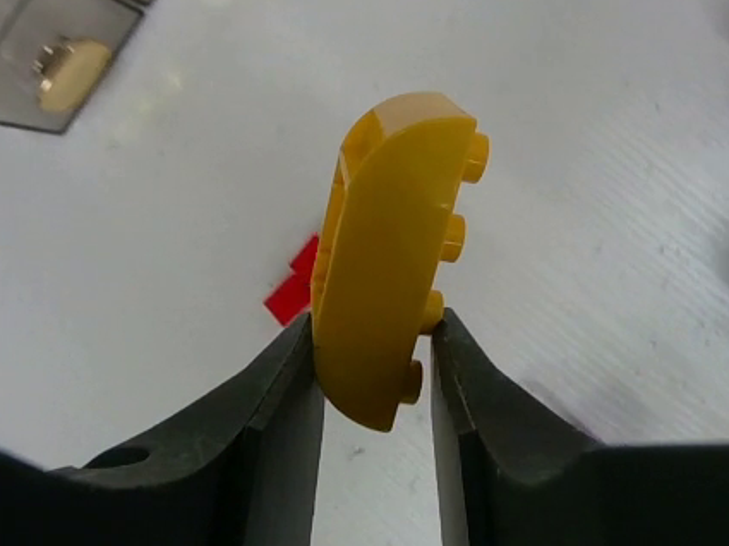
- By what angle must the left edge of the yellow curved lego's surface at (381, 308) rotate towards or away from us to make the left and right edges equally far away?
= Turn it towards us by 3 degrees.
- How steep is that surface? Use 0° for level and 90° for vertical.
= 24 degrees.
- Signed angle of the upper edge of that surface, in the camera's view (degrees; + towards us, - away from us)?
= 27
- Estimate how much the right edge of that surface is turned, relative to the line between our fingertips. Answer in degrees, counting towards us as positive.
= 1
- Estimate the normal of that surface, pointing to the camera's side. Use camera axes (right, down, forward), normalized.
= (-0.07, 0.41, -0.91)
